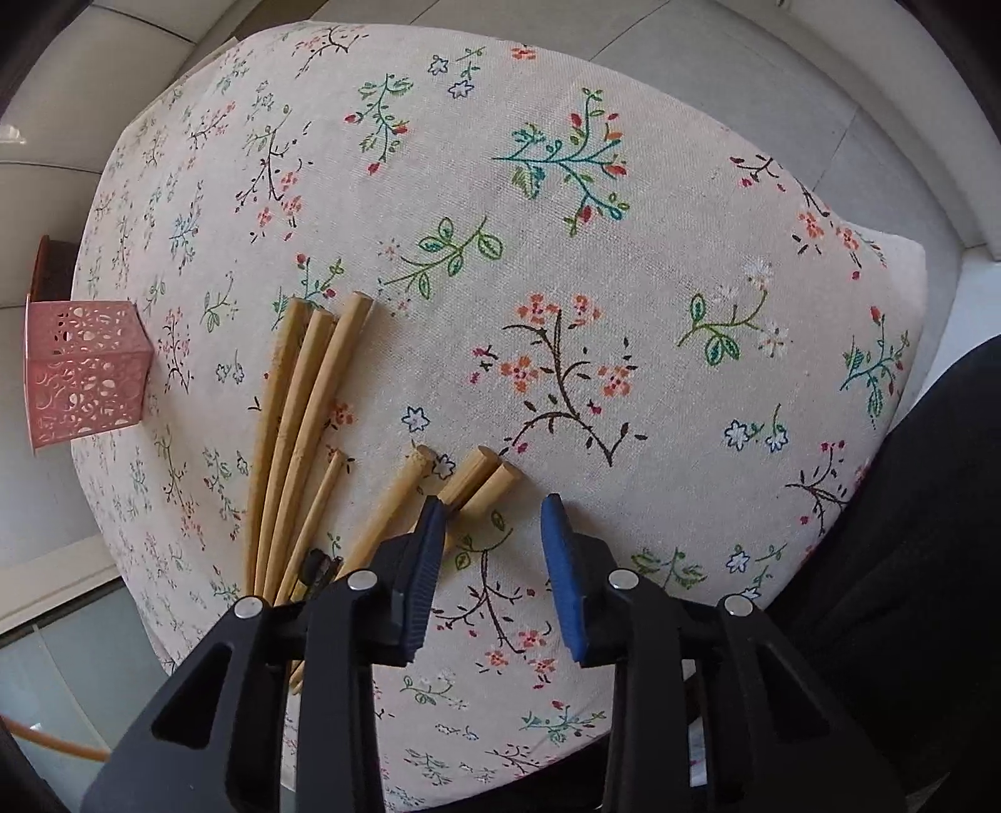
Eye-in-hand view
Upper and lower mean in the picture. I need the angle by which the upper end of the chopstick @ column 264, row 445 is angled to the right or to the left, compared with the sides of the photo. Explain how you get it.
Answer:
Ends: upper column 302, row 300; lower column 248, row 595
Result: 10 degrees right.
